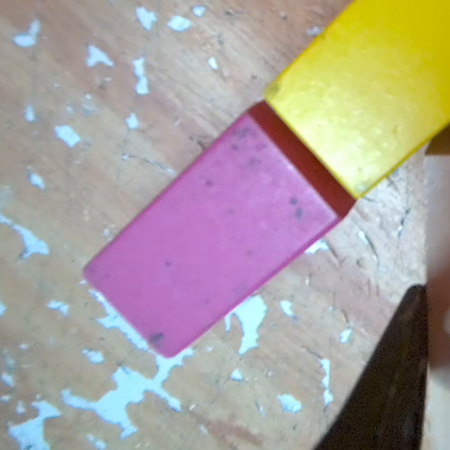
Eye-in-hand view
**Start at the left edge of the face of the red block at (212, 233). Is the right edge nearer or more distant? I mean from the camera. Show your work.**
Normal (right, down, forward): (-0.56, 0.48, -0.67)
Result: nearer

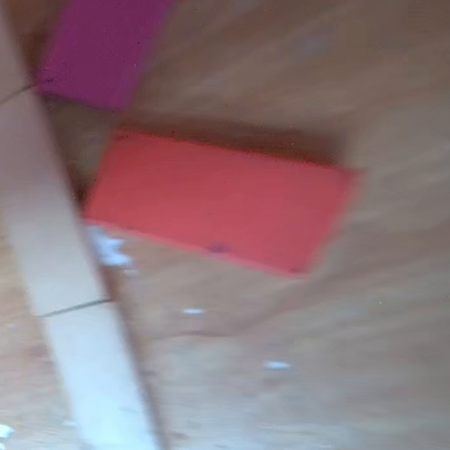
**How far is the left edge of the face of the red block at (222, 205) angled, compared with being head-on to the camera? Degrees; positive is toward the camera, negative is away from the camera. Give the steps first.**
Normal (right, down, forward): (0.14, 0.08, -0.99)
Result: 8

